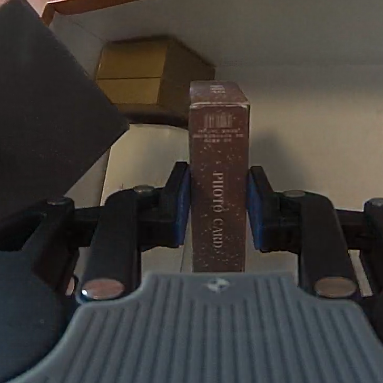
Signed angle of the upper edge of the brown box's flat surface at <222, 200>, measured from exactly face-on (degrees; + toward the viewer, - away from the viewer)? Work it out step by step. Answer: Normal (right, down, forward): (-0.07, 0.38, -0.92)
Result: 24
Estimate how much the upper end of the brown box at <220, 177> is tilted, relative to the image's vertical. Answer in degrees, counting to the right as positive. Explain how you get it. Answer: Ends: upper <223, 81>; lower <217, 272>
Result: 2
